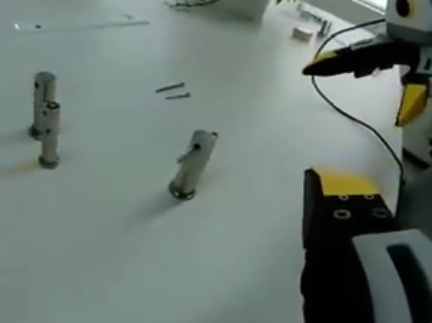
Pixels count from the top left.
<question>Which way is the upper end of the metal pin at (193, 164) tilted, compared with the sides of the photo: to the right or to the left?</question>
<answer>to the right</answer>
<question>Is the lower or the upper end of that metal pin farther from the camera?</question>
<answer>the lower end</answer>
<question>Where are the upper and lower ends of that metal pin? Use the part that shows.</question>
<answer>(207, 130) and (177, 198)</answer>
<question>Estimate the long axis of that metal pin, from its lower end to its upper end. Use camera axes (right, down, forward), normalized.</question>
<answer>(0.34, -0.72, -0.61)</answer>
